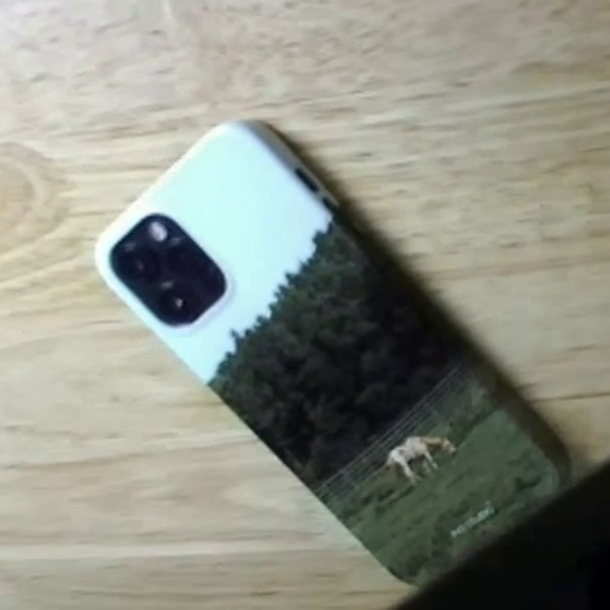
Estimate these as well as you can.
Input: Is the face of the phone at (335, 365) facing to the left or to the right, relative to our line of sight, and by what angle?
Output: left by 28°
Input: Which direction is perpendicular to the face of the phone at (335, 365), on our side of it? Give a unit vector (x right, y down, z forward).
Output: [-0.45, 0.39, -0.80]
